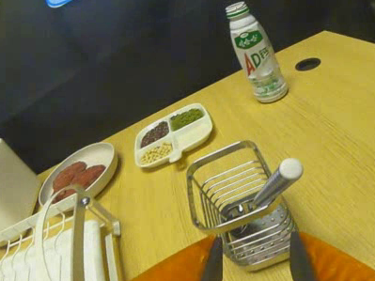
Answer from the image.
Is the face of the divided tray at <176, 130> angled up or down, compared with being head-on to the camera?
Up
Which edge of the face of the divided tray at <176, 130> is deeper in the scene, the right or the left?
Left
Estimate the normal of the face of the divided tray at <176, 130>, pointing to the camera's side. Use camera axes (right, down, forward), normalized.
x=-0.47, y=-0.72, z=-0.51
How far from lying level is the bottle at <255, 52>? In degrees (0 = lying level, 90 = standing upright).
87 degrees
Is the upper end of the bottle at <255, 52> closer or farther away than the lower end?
Closer
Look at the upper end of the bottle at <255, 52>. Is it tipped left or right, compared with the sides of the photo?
Left
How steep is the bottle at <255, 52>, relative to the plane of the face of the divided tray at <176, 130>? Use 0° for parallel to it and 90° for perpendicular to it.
83 degrees
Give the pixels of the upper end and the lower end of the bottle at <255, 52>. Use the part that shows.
<233, 4> and <276, 101>
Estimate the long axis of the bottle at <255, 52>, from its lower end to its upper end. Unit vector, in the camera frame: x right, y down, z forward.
x=-0.45, y=-0.79, z=-0.42
